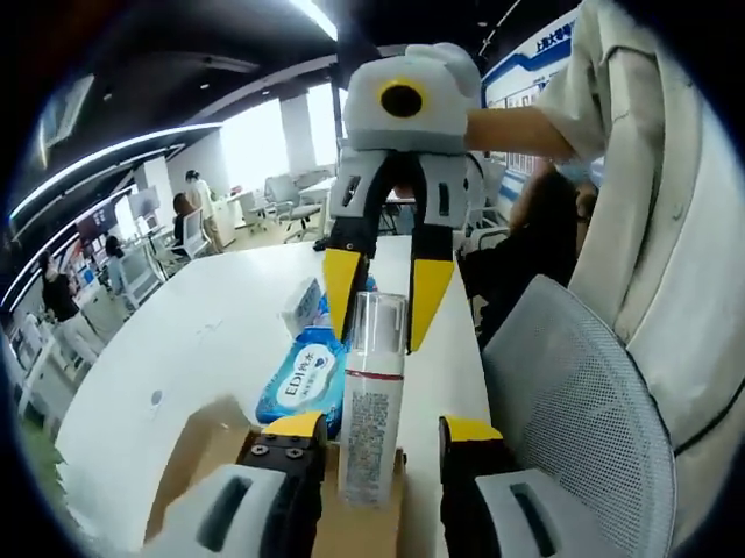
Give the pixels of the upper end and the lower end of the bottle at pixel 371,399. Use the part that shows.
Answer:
378,292 and 365,505
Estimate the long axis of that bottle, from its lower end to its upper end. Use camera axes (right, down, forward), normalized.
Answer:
(0.07, -0.97, 0.22)
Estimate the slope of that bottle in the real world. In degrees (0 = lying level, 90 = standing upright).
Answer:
45 degrees.
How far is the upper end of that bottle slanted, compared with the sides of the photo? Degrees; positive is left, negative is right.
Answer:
-3
